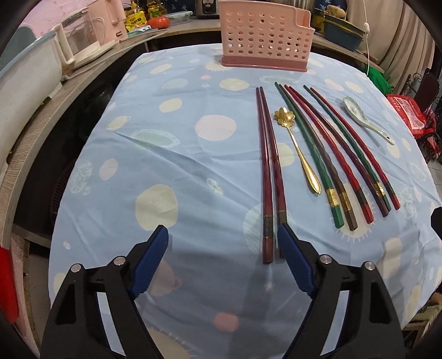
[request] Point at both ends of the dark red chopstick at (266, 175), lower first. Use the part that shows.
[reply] (267, 264) and (256, 87)
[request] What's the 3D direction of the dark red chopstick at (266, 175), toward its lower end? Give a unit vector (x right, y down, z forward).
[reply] x=-0.08, y=0.87, z=-0.48
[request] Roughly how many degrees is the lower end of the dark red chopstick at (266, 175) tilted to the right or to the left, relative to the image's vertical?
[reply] right by 4°
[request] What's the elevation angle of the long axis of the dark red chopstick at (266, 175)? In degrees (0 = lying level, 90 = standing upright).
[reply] 0°
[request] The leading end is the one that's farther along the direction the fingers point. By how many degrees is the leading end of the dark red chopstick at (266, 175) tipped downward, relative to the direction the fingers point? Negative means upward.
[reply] -46
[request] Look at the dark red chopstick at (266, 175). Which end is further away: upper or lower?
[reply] upper
